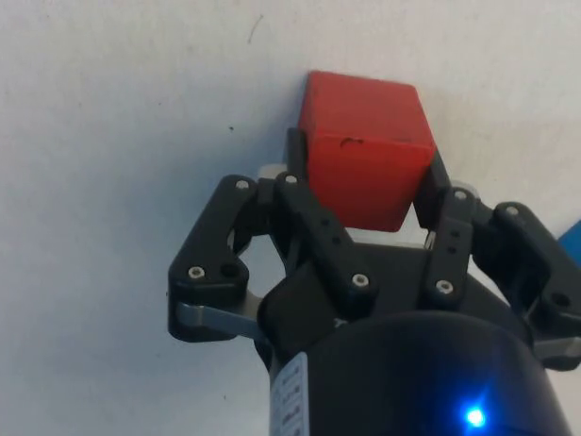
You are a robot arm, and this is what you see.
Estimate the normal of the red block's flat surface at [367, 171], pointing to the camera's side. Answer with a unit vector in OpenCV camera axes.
x=-0.01, y=0.67, z=-0.74
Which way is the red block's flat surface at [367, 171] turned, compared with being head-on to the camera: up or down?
Down.
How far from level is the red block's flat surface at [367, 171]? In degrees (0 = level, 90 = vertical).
3 deg.
